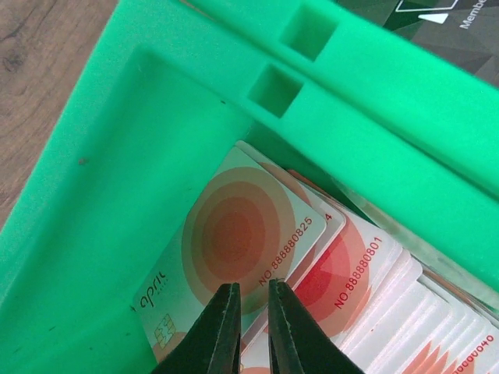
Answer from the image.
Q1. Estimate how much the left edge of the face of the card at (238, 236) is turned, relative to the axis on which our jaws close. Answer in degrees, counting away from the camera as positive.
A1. 24

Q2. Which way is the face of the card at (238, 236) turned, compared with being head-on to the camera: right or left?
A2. Left

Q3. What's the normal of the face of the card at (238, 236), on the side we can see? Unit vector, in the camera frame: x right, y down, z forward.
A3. [-0.42, -0.21, -0.88]

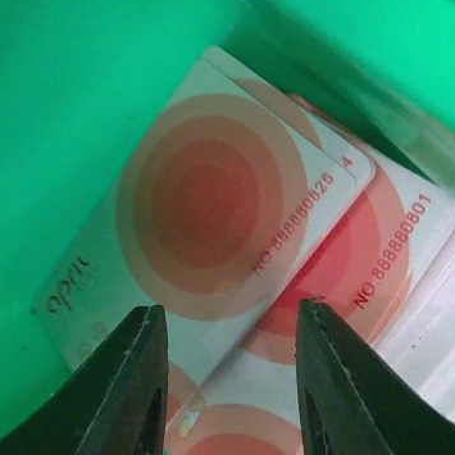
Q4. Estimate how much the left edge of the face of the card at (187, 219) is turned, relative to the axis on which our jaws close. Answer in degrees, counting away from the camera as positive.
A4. 22

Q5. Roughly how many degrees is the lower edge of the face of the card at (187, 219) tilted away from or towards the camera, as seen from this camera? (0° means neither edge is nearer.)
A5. Away by 3 deg

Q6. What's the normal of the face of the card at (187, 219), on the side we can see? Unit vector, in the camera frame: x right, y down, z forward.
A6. [-0.39, 0.06, -0.92]

